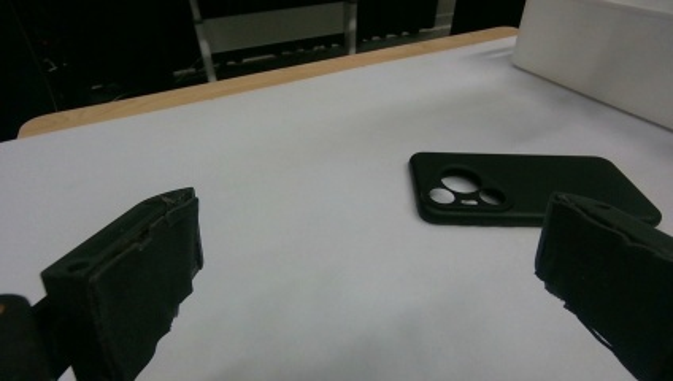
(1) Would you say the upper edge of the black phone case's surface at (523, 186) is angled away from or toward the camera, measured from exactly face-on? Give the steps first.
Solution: Normal (right, down, forward): (0.01, -0.76, -0.65)
Result: away from the camera
